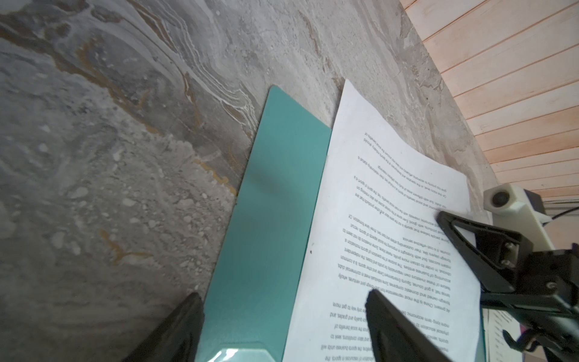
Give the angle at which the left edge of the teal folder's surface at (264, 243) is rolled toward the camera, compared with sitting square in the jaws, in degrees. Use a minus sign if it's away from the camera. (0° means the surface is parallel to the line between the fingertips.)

34

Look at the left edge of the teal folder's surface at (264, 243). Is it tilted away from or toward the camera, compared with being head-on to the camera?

Toward the camera

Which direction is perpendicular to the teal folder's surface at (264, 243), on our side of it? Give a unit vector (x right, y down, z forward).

[0.59, -0.14, -0.79]

